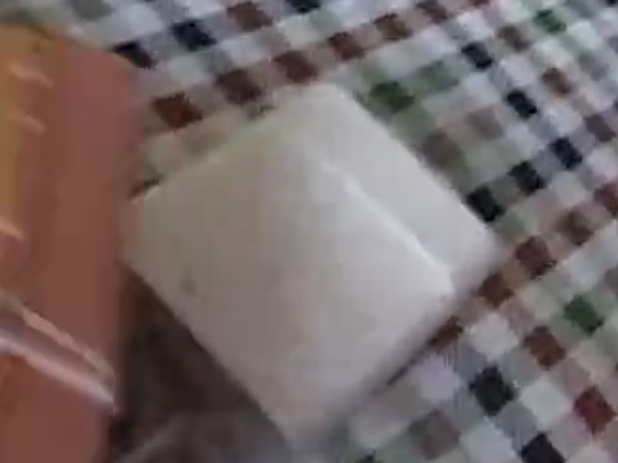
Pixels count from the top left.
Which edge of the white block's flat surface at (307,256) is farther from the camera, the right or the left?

right

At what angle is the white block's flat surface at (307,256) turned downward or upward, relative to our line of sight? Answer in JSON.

{"direction": "up", "degrees": 35}

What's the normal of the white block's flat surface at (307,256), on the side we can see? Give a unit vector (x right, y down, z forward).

x=0.41, y=-0.54, z=-0.73

